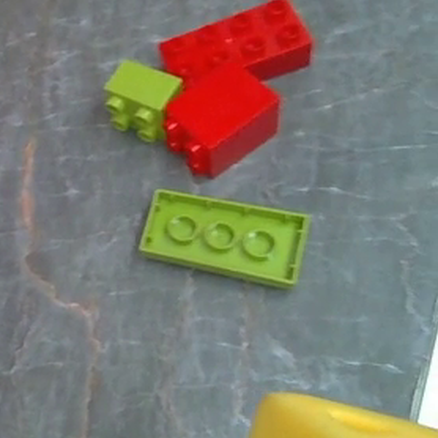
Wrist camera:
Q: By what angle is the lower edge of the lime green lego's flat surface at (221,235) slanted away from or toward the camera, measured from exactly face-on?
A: toward the camera by 21°
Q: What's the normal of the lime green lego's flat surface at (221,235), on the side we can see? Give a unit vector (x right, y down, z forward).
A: (0.00, -0.38, -0.92)
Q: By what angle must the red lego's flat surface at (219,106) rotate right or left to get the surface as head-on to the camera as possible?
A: turn it right by 2°
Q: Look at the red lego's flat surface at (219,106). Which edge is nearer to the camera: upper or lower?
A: the lower edge
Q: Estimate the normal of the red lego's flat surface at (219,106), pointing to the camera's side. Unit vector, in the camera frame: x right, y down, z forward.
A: (-0.02, -0.36, -0.93)
